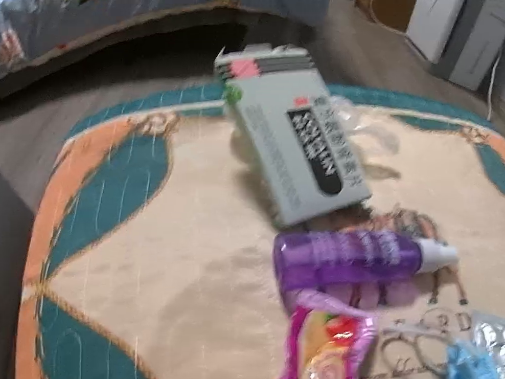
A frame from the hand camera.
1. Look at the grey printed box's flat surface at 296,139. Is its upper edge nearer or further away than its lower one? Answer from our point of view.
Further away
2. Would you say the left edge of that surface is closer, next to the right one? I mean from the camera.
Yes
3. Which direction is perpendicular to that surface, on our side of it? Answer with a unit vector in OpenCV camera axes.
(0.27, -0.22, -0.94)
